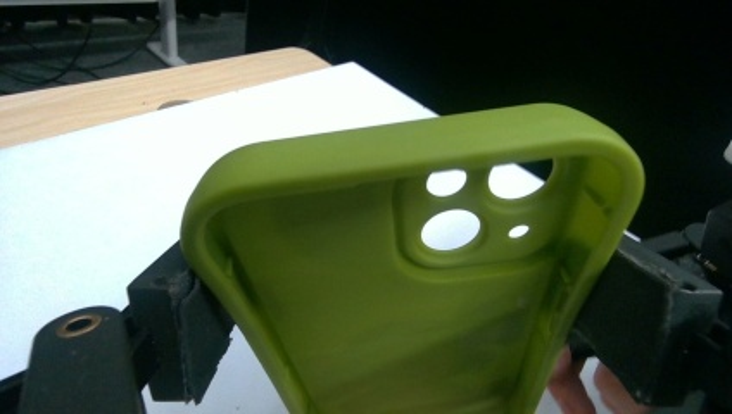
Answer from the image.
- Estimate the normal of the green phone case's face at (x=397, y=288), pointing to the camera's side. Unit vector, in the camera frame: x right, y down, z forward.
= (0.11, 0.55, -0.83)
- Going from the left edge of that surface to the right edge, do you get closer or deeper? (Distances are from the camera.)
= deeper
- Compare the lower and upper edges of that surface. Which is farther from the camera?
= the lower edge
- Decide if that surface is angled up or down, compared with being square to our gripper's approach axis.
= down
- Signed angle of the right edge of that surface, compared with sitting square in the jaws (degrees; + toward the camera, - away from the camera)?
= -6
